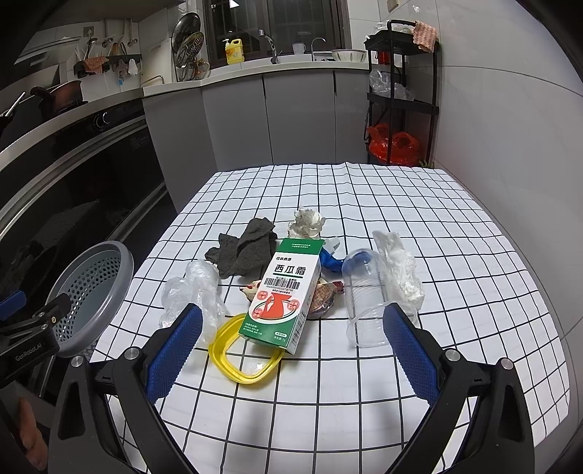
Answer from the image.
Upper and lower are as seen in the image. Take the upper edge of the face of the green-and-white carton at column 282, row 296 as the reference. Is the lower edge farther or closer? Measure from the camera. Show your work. Normal (right, down, forward): x=-0.27, y=-0.69, z=-0.68
Result: Closer
